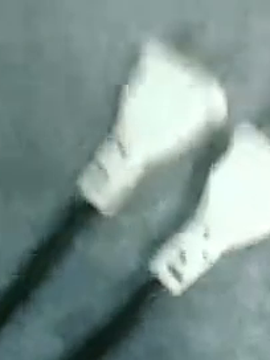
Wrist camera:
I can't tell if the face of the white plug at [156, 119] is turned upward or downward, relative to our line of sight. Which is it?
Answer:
Up
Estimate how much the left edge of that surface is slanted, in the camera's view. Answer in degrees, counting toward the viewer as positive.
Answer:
-7
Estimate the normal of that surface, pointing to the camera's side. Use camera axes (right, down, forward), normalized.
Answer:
(-0.14, -0.42, -0.90)
